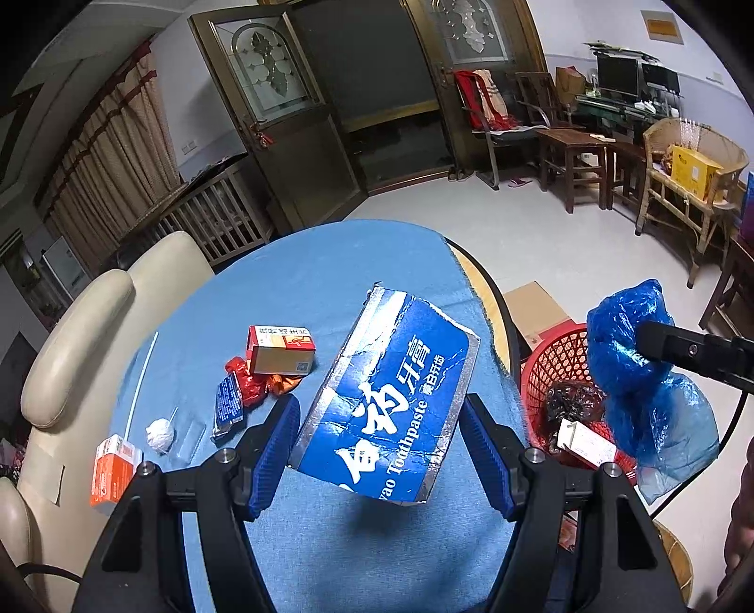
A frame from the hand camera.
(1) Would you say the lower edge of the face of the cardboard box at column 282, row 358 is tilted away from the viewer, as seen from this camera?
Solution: Yes
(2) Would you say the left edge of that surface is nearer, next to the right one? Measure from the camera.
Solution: Yes
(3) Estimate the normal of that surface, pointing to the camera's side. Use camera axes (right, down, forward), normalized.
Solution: [0.39, 0.51, -0.76]
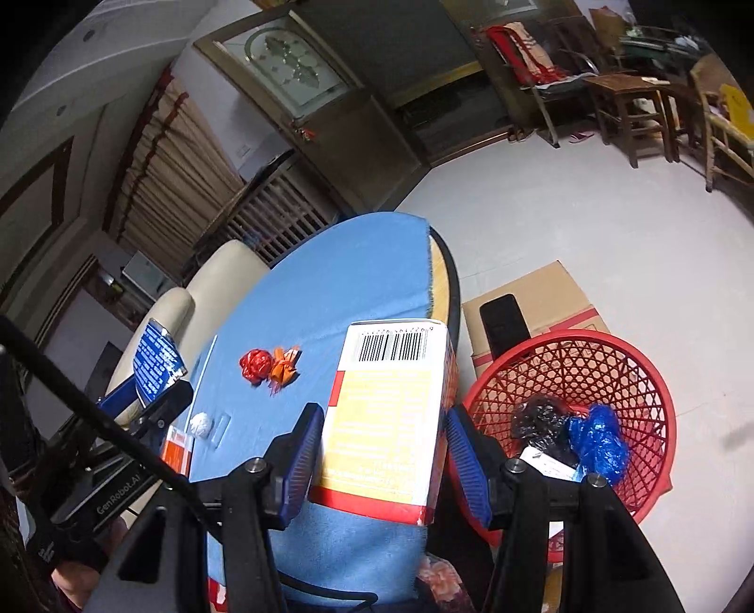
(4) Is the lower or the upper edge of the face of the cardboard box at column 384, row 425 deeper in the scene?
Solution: The upper edge
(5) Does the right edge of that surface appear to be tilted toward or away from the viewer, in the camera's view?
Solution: Toward
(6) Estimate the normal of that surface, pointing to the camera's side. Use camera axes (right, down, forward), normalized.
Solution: [-0.28, -0.55, -0.79]
